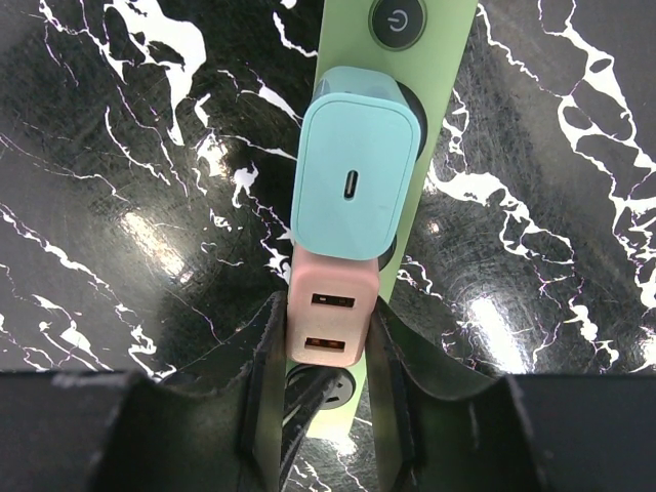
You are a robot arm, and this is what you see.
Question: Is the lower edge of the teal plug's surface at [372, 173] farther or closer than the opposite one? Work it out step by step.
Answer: Normal (right, down, forward): x=-0.02, y=0.44, z=-0.90
Result: Farther

